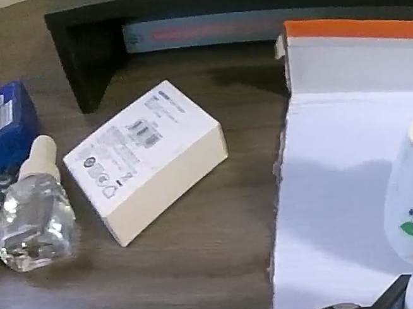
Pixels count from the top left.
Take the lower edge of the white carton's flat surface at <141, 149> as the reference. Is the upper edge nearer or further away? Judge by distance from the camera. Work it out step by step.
Normal (right, down, forward): (-0.24, -0.68, -0.70)
Result: further away

